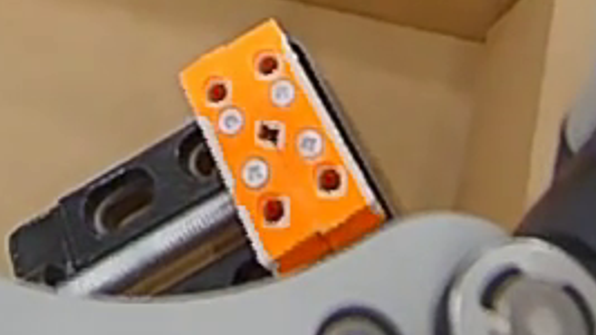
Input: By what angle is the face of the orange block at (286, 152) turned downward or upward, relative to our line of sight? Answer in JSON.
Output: {"direction": "up", "degrees": 21}
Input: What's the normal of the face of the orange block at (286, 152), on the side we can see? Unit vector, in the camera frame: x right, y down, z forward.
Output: (-0.26, -0.34, -0.90)
